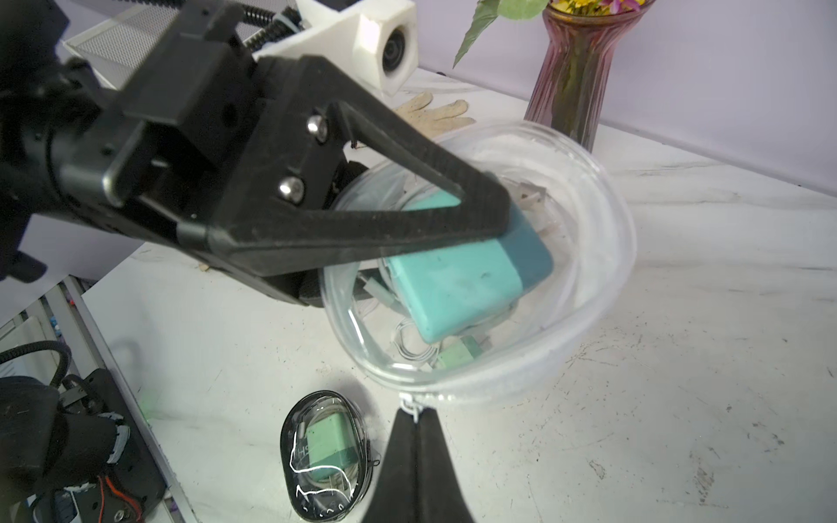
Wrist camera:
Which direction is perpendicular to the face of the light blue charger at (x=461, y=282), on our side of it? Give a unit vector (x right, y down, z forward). [0.01, -0.23, -0.97]
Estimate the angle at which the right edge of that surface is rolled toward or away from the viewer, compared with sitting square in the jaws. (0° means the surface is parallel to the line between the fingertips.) Toward the viewer by 1°.
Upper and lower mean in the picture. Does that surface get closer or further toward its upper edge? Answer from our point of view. Further.
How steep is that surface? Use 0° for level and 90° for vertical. 18°.
